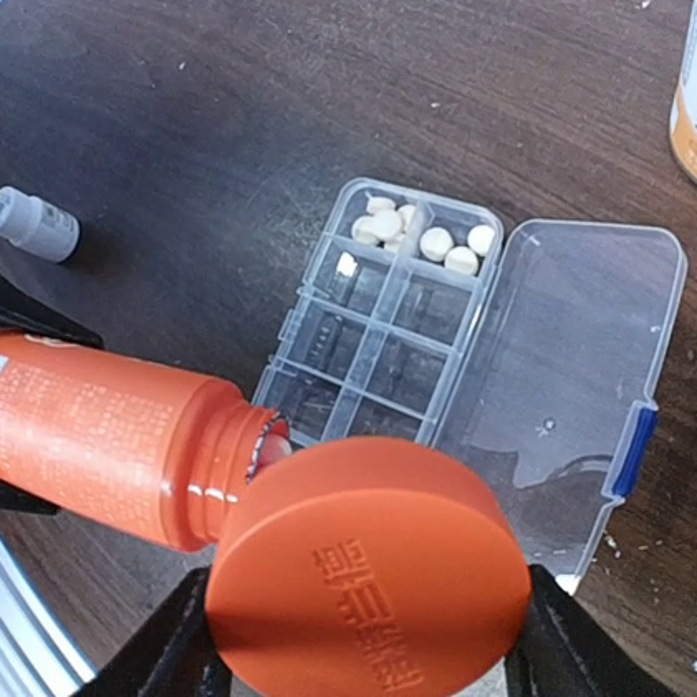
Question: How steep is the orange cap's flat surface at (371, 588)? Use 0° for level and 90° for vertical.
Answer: 36°

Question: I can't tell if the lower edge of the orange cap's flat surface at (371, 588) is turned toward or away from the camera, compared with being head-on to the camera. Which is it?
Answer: Away

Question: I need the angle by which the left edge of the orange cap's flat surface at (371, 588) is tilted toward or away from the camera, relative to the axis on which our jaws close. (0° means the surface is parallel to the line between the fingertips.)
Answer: Toward by 4°

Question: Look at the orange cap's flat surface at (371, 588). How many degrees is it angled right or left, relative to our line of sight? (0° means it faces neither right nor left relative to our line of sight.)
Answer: Right by 6°

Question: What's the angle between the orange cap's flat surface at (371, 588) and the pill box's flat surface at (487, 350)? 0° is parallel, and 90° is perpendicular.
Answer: 35°

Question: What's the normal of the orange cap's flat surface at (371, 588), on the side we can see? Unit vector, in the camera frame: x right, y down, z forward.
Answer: [0.04, 0.28, -0.96]

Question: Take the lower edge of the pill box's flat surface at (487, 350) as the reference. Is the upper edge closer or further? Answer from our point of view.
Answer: Further

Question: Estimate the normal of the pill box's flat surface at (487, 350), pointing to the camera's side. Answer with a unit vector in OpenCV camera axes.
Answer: [-0.35, -0.18, -0.92]

